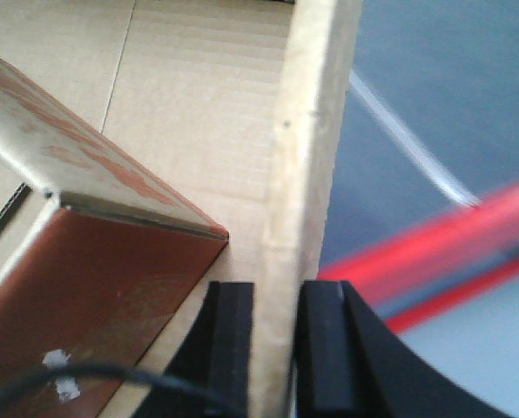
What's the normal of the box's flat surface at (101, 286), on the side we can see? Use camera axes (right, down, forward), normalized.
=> [0.79, 0.55, -0.28]
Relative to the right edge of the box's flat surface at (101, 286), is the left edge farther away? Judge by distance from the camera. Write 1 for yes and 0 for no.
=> 0
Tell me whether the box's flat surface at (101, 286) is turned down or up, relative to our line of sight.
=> down
